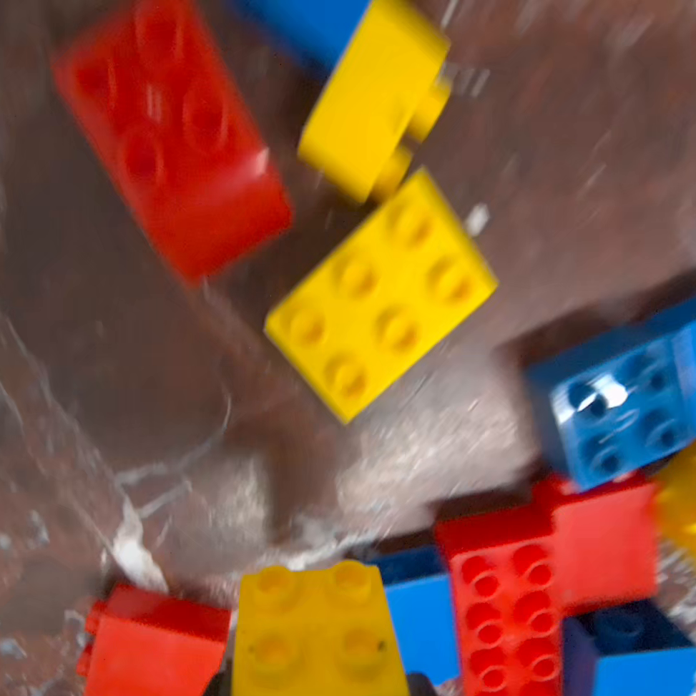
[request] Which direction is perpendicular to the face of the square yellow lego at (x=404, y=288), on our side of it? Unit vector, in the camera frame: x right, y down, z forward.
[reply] x=0.10, y=0.17, z=-0.98
